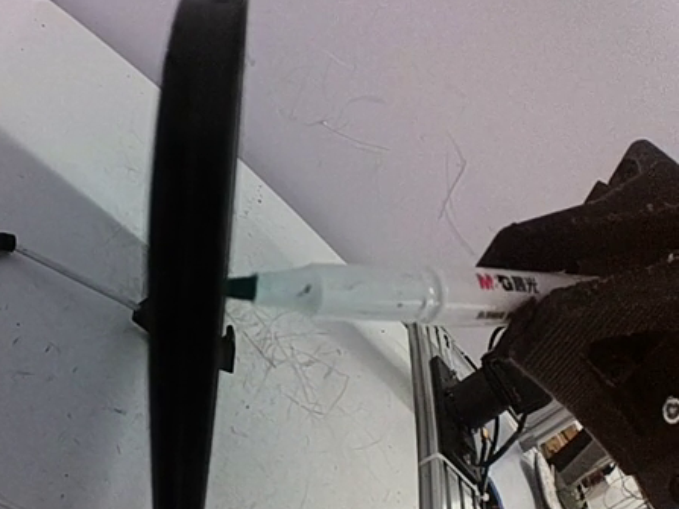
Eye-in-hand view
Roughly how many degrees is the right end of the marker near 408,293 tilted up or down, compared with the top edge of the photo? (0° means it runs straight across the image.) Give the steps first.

Ends: right 589,294; left 226,294
Result: 0°.

